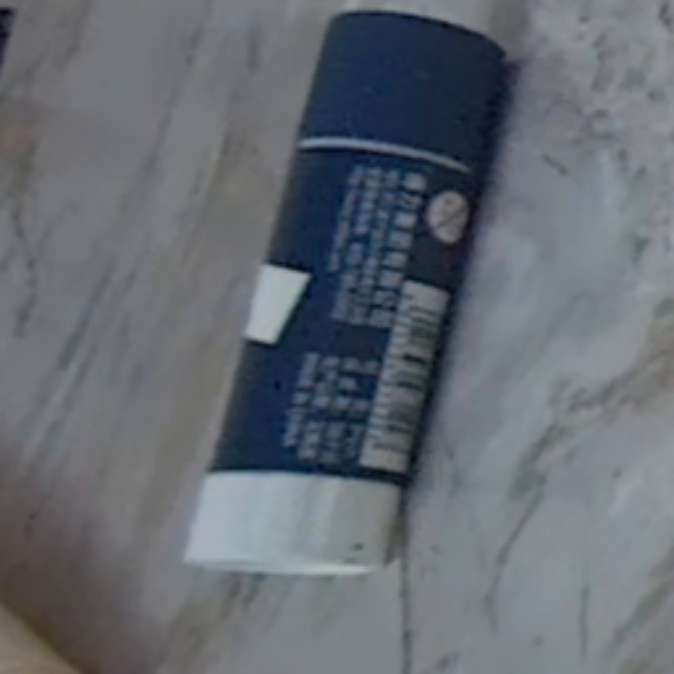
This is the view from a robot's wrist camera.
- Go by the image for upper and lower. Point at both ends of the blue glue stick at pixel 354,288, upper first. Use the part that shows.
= 421,16 and 284,572
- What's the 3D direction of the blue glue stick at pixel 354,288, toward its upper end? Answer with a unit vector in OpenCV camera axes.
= (0.16, -0.97, 0.16)
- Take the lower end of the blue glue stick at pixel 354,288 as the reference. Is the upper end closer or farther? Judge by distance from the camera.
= farther
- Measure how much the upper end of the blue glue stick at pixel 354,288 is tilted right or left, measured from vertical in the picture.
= 14° right
